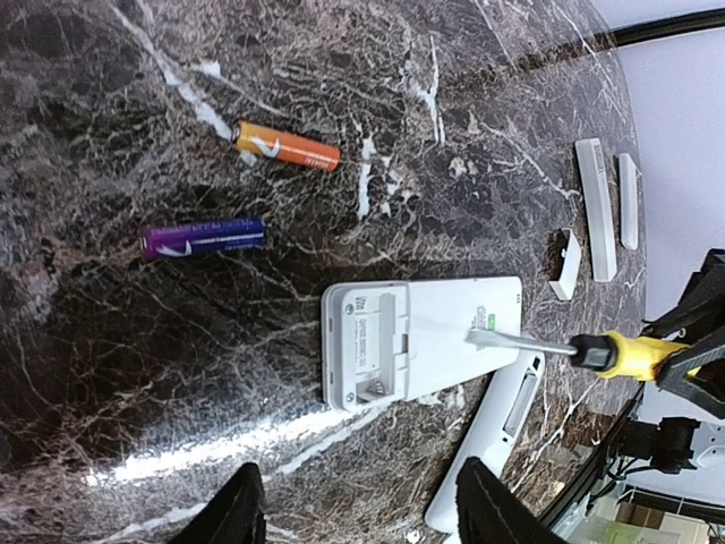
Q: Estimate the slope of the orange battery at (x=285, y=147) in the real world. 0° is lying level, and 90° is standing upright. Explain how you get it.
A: Ends: left (x=232, y=134); right (x=338, y=161)
Axis, right to left (right, down, forward): (-0.79, -0.08, -0.61)
Up: (0.62, 0.02, -0.78)
Result: 1 degree
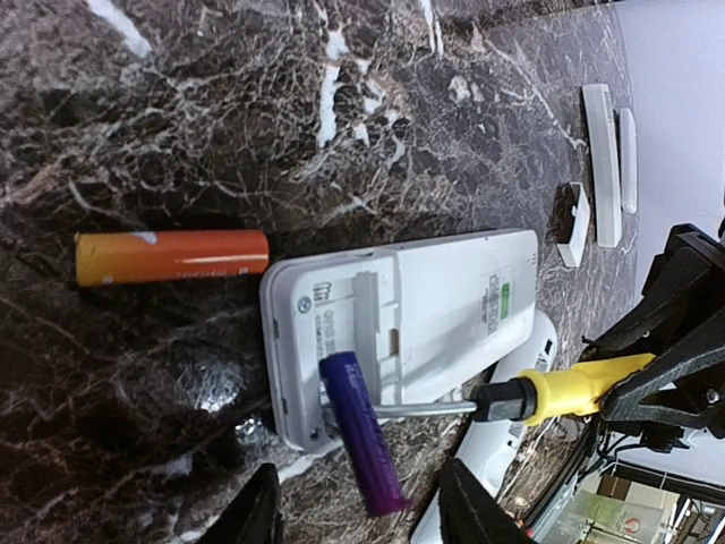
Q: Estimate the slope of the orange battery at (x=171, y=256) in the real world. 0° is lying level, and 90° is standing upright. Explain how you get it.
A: Ends: right (x=268, y=251); left (x=75, y=262)
Axis, left to right (right, down, forward): (0.74, -0.07, 0.67)
Up: (0.68, 0.10, -0.73)
Result: 0 degrees
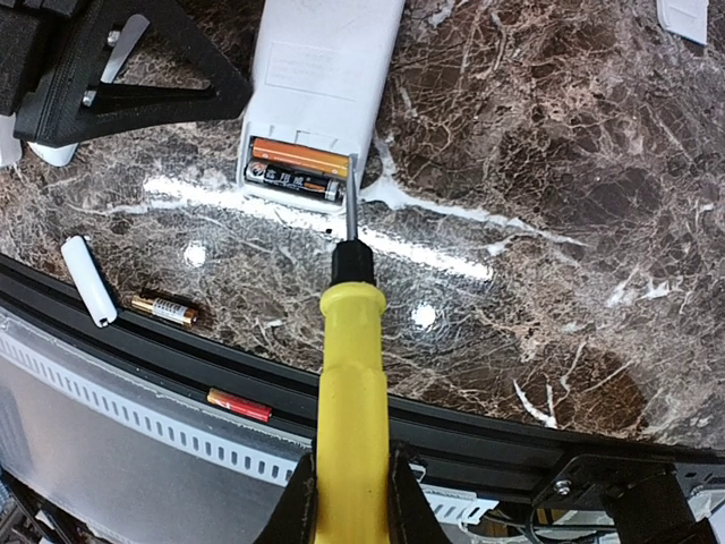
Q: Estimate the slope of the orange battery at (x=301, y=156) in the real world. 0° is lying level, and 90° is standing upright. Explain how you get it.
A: Ends: left (x=252, y=147); right (x=349, y=167)
Axis, right to left (right, down, forward): (-0.97, -0.25, 0.00)
Up: (-0.10, 0.41, -0.91)
Result: 0 degrees
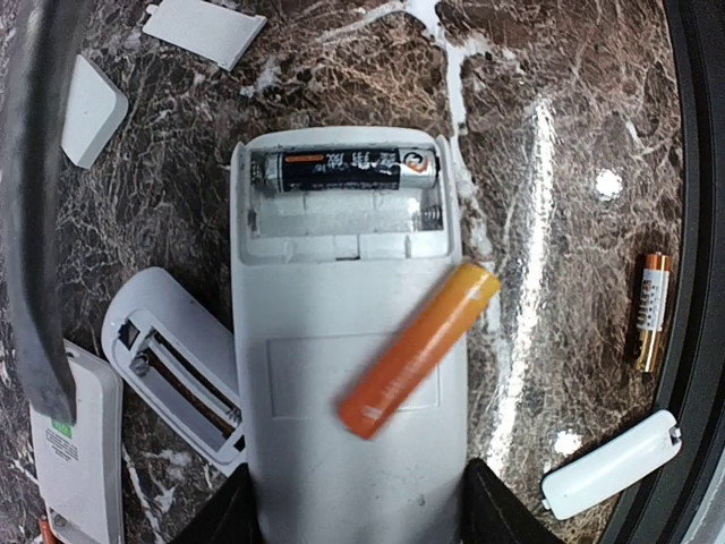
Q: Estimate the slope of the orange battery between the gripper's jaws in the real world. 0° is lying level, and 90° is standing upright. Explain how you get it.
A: Ends: lower (x=349, y=429); upper (x=482, y=267)
Axis, upper to lower (right, down, forward): (-0.63, 0.78, -0.02)
Up: (-0.11, 0.04, -0.99)
Result: 7 degrees
